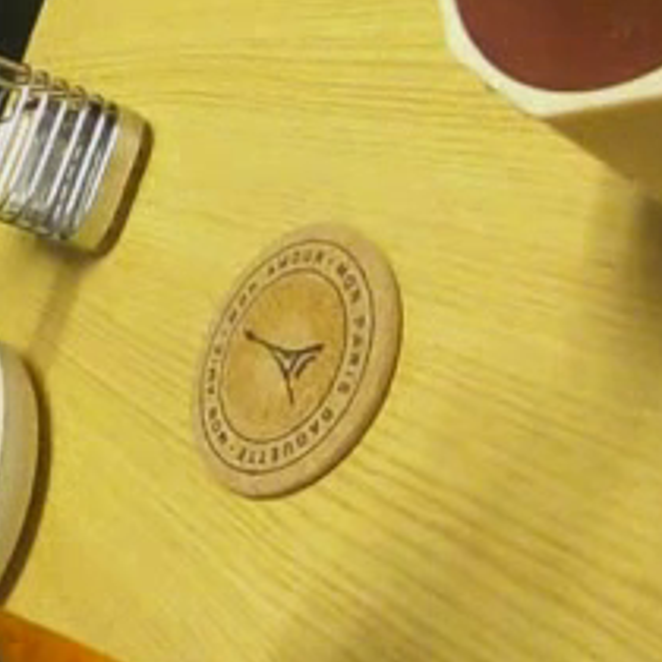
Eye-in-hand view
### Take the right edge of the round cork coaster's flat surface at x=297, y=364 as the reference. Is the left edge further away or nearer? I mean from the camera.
further away

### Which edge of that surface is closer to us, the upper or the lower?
lower

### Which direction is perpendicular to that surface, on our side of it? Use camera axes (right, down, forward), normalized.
[-0.67, -0.32, -0.67]

